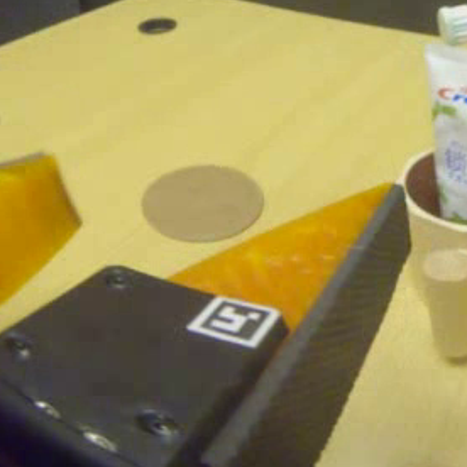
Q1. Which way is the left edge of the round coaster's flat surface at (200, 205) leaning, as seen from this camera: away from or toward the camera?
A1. Away.

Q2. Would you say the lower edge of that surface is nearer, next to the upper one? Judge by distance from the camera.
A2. Yes.

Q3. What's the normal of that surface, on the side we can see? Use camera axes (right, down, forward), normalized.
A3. x=-0.28, y=-0.63, z=-0.73

